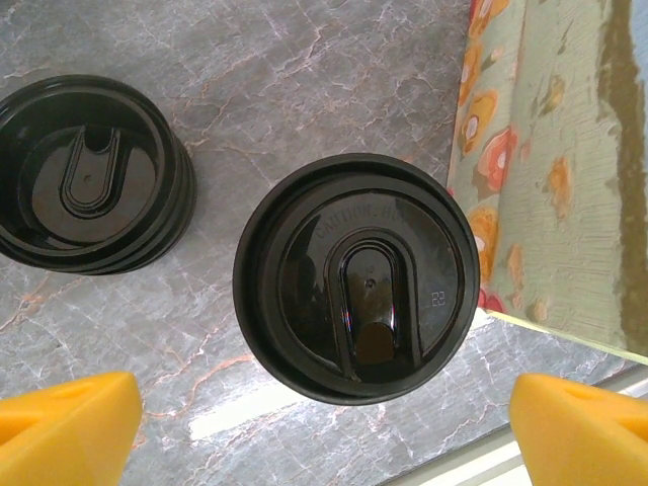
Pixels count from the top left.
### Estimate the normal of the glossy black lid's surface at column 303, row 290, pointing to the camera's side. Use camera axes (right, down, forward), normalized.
(0.18, 0.00, -0.98)

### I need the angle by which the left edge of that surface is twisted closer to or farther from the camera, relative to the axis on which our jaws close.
Closer by 11°.

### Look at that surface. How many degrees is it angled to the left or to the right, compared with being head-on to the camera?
Right by 7°.

